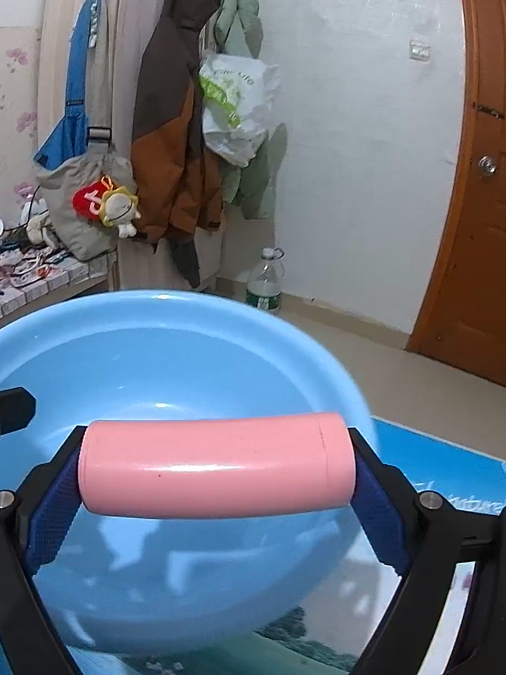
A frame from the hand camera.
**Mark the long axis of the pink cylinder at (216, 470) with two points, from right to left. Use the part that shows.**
(354, 461) and (78, 464)

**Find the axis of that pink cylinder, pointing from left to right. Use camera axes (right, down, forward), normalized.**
[1.00, -0.04, 0.06]

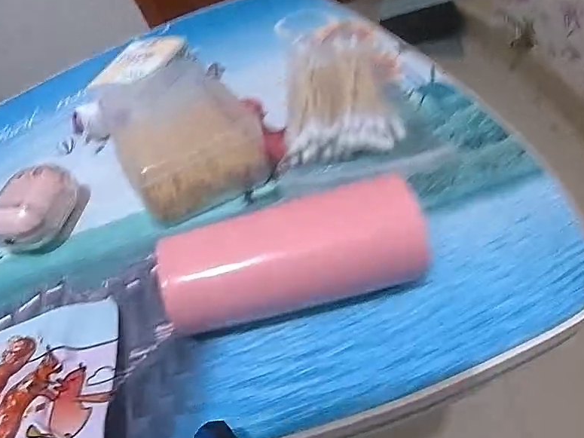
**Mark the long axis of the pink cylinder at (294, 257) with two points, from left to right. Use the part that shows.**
(161, 296) and (424, 216)

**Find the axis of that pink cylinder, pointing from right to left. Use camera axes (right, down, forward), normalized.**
[-0.95, 0.30, -0.08]

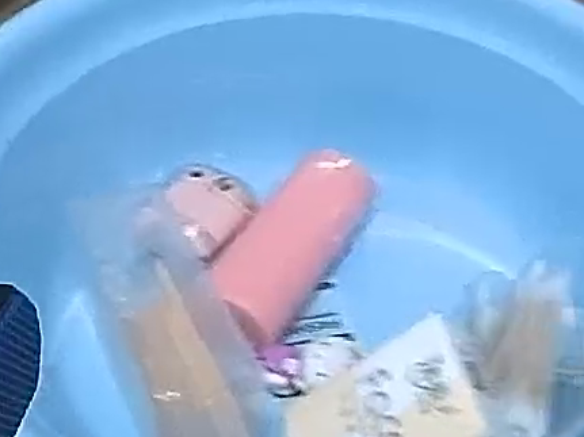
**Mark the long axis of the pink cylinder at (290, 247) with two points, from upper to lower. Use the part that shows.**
(353, 159) and (227, 334)

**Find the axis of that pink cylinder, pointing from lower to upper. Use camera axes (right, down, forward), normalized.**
[0.46, -0.63, 0.62]

